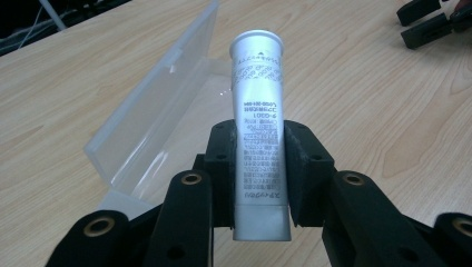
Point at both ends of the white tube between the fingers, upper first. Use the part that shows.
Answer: x=253, y=30 and x=264, y=240
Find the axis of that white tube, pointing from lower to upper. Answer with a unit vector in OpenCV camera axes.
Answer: x=-0.01, y=-0.93, z=0.37
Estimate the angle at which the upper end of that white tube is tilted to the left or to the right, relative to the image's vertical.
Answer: Left by 3 degrees
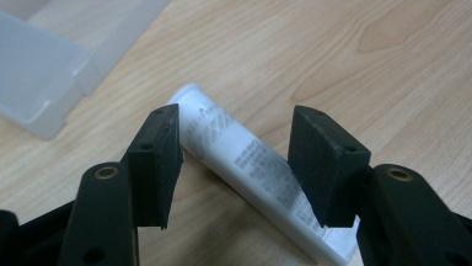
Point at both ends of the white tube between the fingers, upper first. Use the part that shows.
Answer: x=175, y=94 and x=345, y=264
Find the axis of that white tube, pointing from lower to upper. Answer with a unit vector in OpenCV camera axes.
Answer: x=-0.71, y=-0.69, z=0.17
